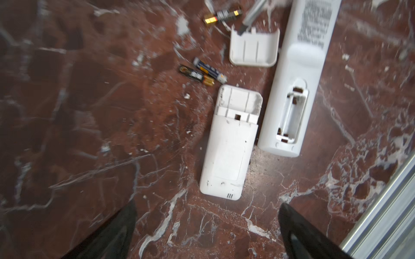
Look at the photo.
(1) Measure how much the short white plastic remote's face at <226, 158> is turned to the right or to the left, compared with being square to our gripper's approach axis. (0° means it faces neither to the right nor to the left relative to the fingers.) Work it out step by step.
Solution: Normal (right, down, forward): [0.02, 0.11, -0.99]
Fingers: [-0.02, -0.45, 0.89]
Result: 0°
